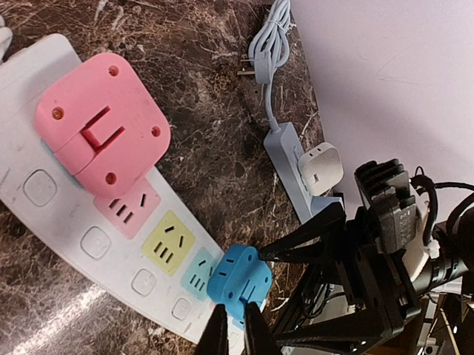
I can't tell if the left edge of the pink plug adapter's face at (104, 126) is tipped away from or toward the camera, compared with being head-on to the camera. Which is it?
toward
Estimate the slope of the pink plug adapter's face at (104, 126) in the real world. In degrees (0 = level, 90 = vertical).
2°
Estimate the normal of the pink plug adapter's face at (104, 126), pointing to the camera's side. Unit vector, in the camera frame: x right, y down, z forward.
[0.77, 0.01, -0.64]
